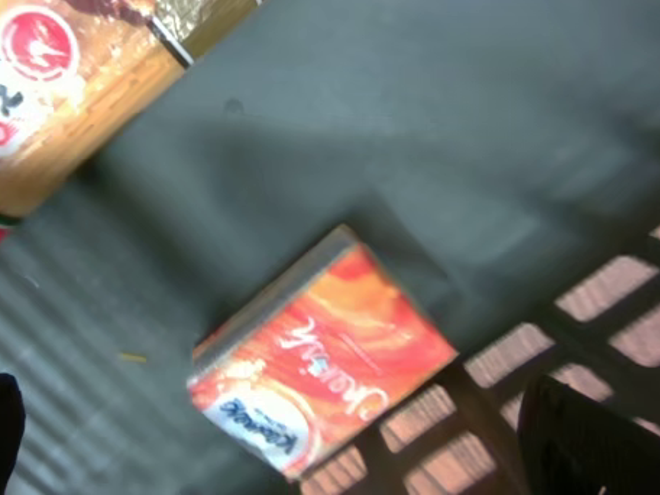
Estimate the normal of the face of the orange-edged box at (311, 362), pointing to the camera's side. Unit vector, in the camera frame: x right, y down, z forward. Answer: x=0.12, y=0.24, z=-0.96
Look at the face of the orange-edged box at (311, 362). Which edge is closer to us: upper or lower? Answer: The upper edge
